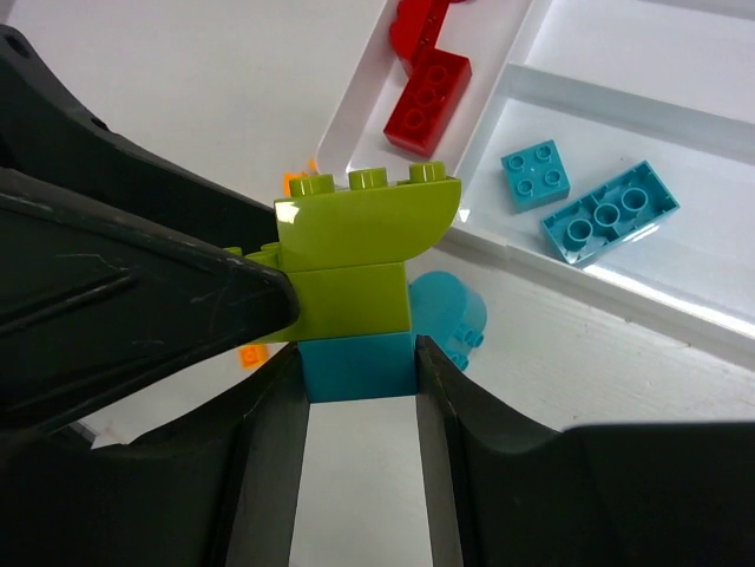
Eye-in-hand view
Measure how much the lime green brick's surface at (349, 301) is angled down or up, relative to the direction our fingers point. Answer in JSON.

{"direction": "up", "degrees": 33}

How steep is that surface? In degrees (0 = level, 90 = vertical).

30°

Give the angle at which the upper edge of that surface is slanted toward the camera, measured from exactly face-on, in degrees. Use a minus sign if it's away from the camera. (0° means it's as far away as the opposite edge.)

19

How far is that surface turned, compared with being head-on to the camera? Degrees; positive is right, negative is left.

-5

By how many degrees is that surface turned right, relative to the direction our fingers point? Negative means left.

-1

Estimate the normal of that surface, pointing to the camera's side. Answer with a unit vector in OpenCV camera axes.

(-0.03, 0.28, -0.96)

